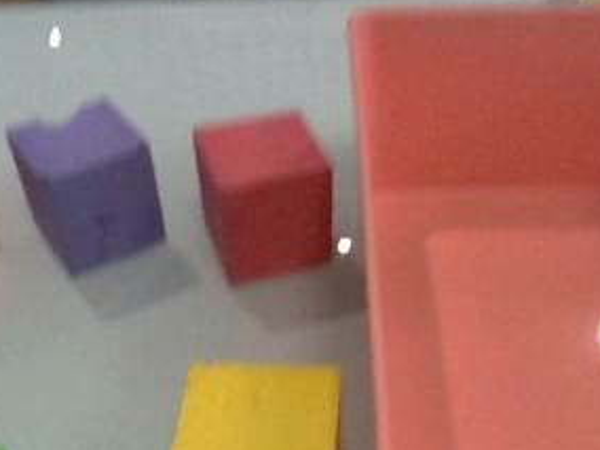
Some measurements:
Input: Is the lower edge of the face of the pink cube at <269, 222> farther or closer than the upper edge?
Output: Farther.
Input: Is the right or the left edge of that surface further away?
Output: The right edge.
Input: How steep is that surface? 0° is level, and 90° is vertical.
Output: 89 deg.
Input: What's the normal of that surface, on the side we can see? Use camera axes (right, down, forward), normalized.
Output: (0.28, 0.57, -0.77)
